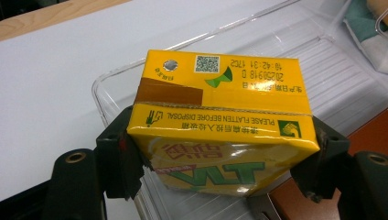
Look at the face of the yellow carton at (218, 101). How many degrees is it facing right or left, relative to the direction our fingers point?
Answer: 1° left
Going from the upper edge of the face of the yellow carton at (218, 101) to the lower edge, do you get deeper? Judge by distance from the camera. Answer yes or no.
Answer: No
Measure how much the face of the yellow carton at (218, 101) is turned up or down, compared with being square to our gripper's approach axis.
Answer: 44° up
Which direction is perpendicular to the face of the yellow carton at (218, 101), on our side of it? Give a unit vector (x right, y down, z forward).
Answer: [-0.01, -0.45, -0.89]
